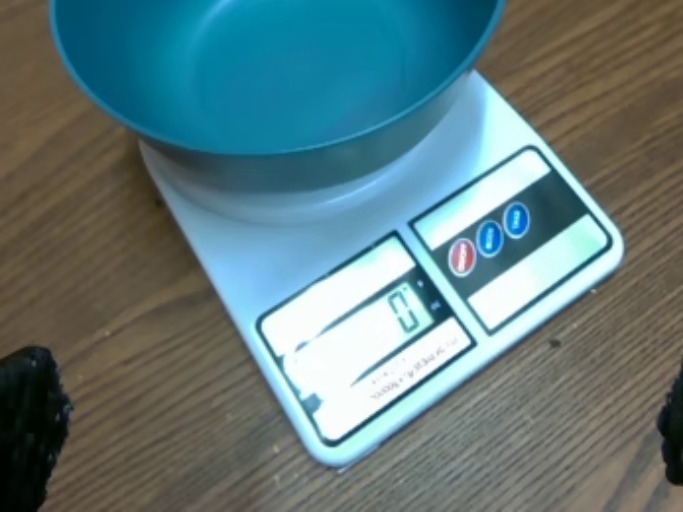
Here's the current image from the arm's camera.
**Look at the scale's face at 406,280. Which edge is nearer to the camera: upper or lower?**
Lower.

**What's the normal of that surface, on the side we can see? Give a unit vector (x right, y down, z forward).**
[-0.03, -0.29, -0.96]

